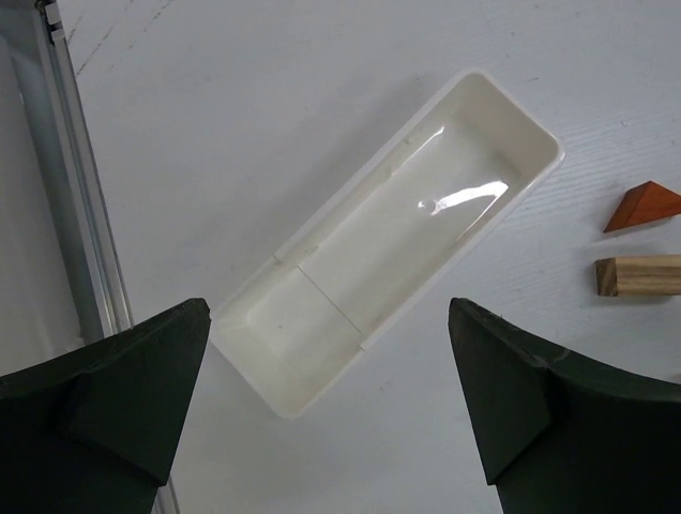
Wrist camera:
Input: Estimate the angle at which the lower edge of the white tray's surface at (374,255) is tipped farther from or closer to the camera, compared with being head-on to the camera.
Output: closer by 4 degrees
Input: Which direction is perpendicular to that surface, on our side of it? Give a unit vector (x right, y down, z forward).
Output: (-0.10, -0.06, -0.99)
